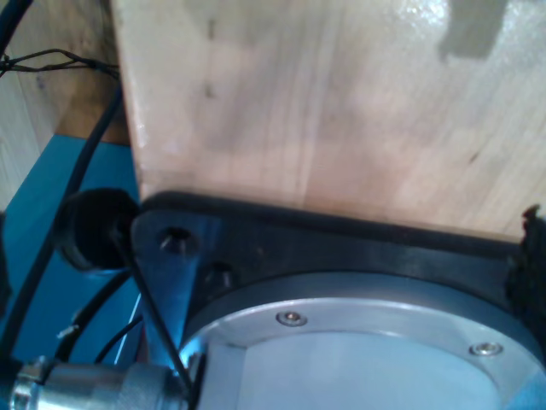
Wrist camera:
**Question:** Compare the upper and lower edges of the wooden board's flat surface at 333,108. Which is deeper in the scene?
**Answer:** the lower edge

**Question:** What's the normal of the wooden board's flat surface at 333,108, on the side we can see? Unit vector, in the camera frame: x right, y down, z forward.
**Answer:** x=-0.11, y=0.71, z=-0.70

